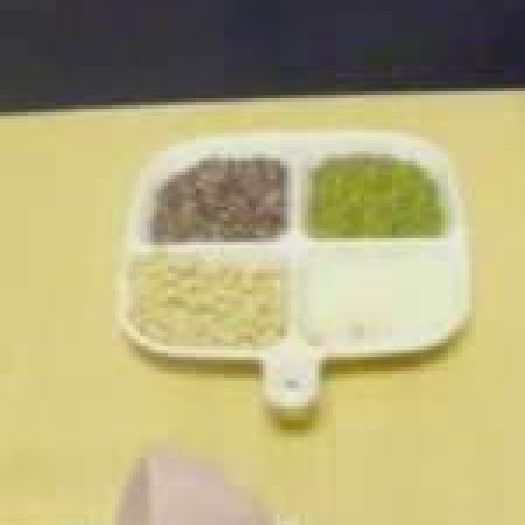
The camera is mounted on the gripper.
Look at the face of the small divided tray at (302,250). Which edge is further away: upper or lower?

The upper edge

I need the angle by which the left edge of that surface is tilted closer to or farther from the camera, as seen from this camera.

3 degrees farther from the camera

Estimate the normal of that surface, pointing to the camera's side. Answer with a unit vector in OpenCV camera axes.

(-0.07, -0.71, -0.70)

